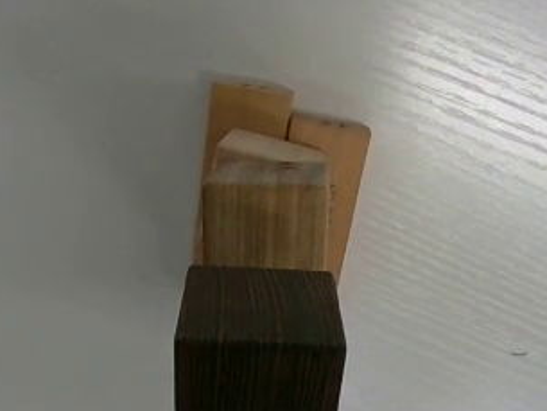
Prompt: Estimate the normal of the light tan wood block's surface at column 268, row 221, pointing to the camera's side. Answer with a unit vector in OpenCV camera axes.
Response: (0.01, 0.25, -0.97)

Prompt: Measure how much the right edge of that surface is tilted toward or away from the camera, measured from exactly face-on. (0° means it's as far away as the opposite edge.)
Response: 0 degrees

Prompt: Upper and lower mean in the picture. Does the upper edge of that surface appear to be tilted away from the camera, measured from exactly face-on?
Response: no

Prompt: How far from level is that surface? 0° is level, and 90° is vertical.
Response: 6 degrees

